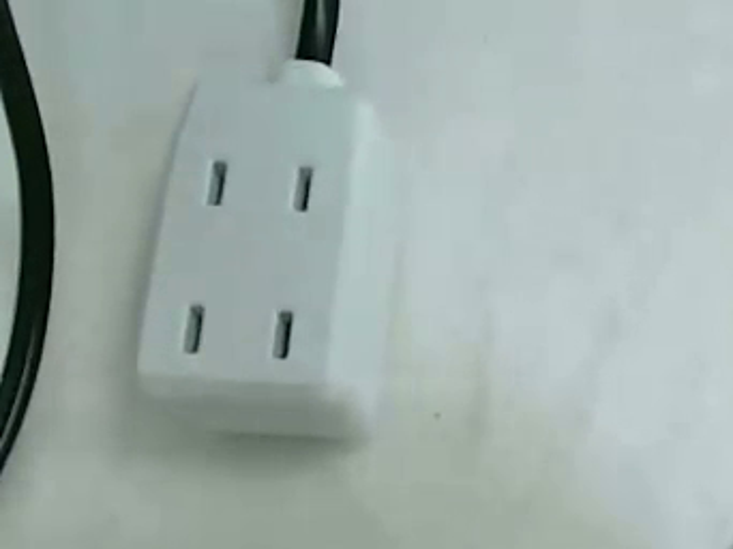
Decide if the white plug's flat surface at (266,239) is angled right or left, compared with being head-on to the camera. left
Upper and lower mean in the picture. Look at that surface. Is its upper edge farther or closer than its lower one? farther
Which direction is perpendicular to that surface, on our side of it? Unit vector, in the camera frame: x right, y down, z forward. x=-0.28, y=-0.38, z=-0.88
